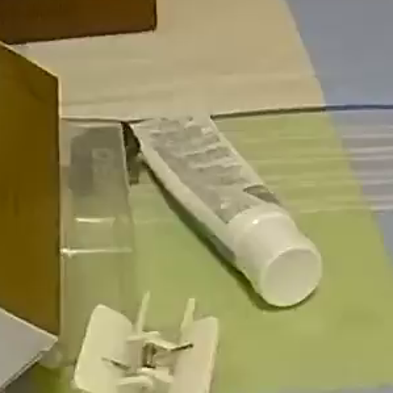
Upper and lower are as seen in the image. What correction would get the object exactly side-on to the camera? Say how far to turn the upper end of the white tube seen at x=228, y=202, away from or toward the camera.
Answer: turn it 54° toward the camera
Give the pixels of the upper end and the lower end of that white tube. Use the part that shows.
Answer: x=148, y=109 and x=305, y=297
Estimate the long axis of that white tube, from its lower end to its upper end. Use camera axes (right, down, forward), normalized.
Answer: (-0.36, -0.45, 0.81)
